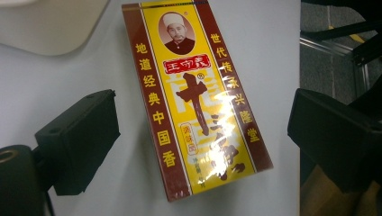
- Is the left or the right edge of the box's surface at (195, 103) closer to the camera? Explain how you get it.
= Normal (right, down, forward): (0.17, -0.33, -0.93)
Result: The left edge.
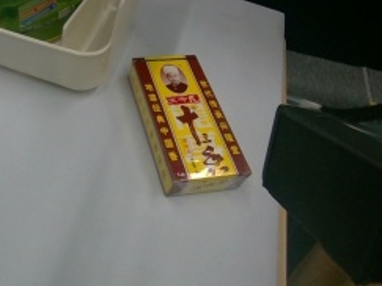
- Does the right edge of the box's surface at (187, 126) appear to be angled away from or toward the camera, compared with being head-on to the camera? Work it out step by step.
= Normal (right, down, forward): (0.31, -0.56, -0.77)
Result: Away from the camera.
